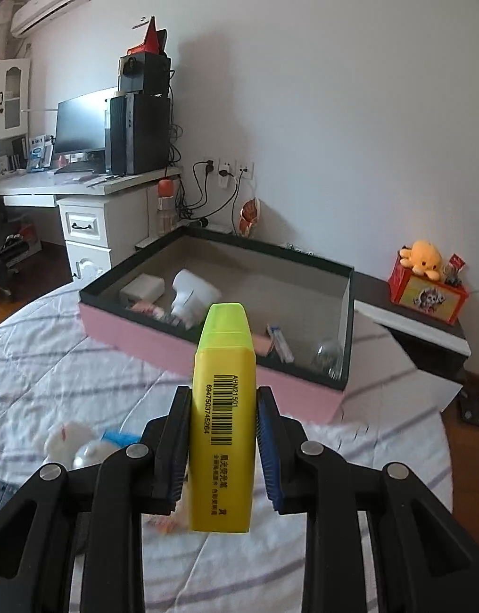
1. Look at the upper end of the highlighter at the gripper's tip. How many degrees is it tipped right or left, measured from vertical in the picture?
Right by 4 deg
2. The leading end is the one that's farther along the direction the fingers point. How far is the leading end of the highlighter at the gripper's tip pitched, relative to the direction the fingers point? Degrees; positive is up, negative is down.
41
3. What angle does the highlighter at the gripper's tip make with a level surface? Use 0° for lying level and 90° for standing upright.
17 deg
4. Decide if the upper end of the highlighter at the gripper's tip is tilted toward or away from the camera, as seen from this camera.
Away
